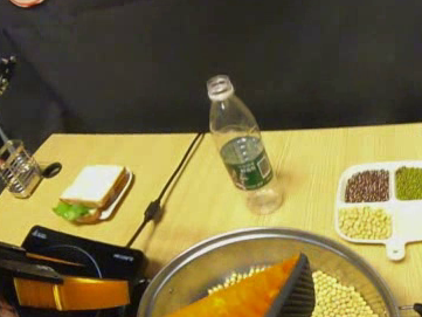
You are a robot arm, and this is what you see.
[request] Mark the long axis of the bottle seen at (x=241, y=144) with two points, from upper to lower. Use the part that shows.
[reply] (x=216, y=76) and (x=270, y=212)
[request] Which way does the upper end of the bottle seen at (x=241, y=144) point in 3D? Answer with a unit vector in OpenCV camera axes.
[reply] [-0.34, -0.84, -0.42]
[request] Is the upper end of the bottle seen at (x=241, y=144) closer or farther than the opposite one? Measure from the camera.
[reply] Closer
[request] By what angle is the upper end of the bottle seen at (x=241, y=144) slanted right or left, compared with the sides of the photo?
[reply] 22° left
